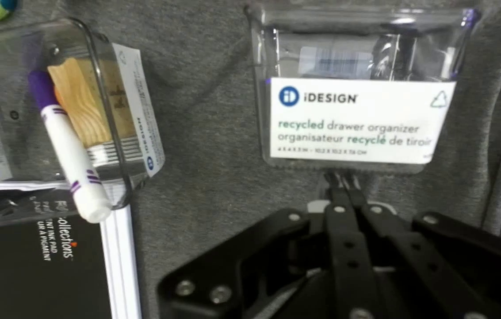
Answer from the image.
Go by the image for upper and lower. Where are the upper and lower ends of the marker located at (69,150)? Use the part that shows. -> (34,70) and (101,221)
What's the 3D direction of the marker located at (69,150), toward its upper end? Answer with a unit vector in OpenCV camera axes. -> x=-0.53, y=-0.69, z=0.49
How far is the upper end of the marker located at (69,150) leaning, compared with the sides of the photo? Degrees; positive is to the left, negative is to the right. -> 24
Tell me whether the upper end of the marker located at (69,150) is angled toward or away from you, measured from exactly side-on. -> away
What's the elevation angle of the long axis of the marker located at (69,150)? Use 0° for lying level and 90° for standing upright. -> 29°
